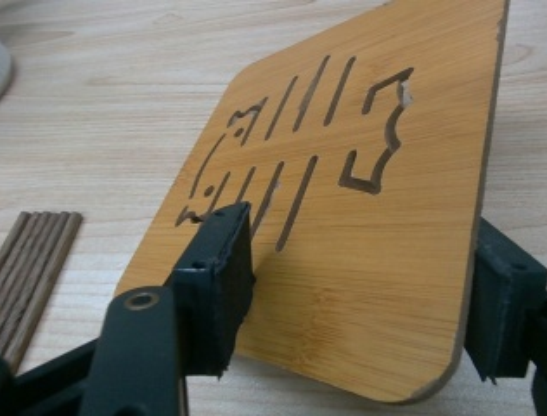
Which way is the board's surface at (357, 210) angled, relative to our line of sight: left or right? left
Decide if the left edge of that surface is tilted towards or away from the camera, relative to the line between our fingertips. away from the camera
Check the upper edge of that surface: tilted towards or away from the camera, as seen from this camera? away from the camera
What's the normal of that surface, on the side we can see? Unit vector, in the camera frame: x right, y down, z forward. [-0.62, -0.48, -0.62]
